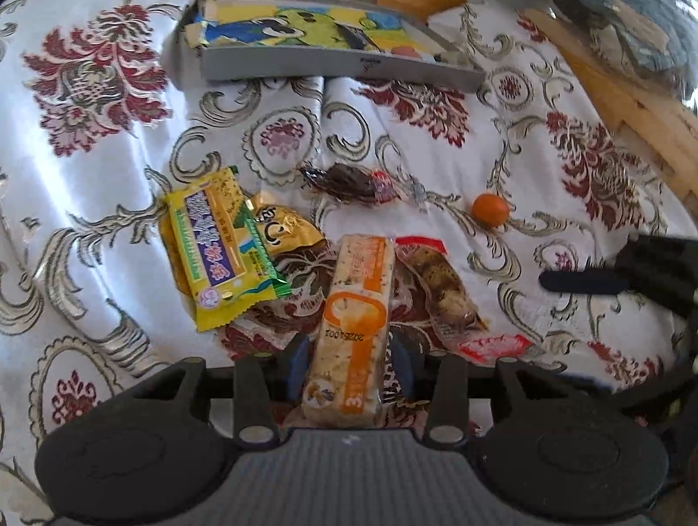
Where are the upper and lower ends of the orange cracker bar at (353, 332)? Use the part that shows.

(370, 234) and (335, 428)

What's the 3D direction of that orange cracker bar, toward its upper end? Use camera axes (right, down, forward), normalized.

[0.16, -0.72, 0.67]

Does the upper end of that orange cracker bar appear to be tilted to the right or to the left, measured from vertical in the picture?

Right

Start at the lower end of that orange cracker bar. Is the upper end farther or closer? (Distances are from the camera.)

Farther

